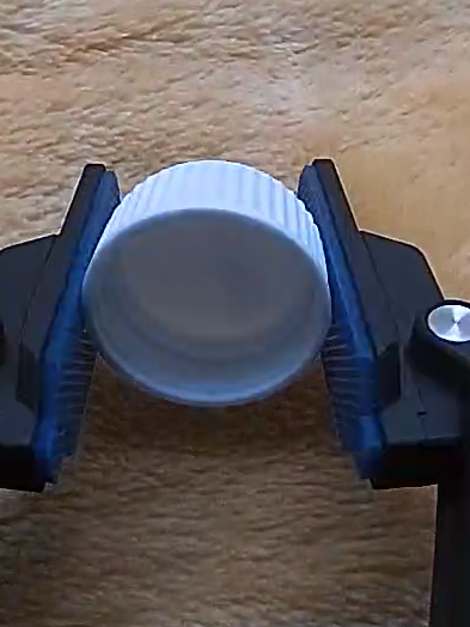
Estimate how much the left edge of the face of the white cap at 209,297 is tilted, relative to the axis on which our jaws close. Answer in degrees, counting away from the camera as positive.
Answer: 3
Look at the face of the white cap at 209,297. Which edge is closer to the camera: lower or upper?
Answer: upper
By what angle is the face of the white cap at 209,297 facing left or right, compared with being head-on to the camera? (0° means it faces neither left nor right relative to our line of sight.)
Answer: 3° left
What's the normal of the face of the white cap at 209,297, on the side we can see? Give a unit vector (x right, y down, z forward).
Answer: (-0.01, 0.46, -0.89)
